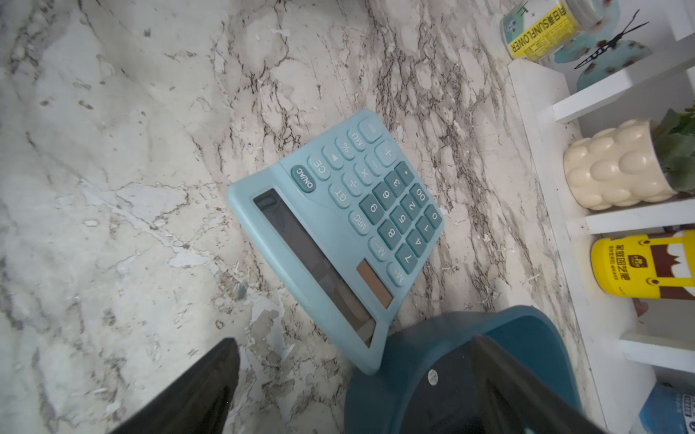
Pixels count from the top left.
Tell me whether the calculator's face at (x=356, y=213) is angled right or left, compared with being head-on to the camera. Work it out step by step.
Normal (right, down, forward): [0.53, -0.27, -0.80]
Result: Right.
